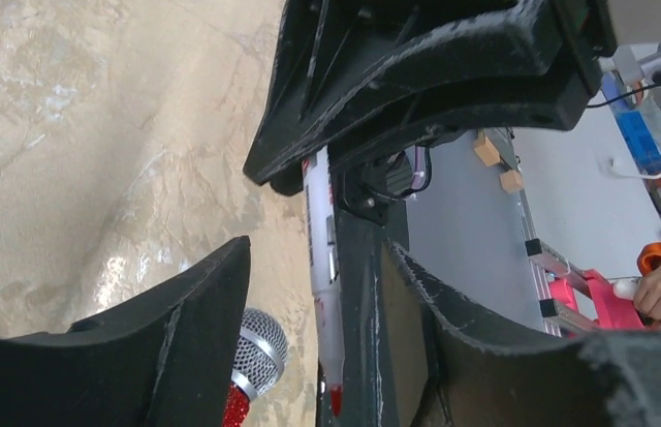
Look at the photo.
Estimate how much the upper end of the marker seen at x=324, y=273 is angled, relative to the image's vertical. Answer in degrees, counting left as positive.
5
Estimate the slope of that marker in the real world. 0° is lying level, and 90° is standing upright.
0 degrees
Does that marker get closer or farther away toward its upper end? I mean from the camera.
farther away
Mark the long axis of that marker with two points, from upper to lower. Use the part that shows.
x=314, y=148 and x=336, y=416
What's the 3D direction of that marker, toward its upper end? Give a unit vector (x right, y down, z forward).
(-0.09, -0.93, 0.36)
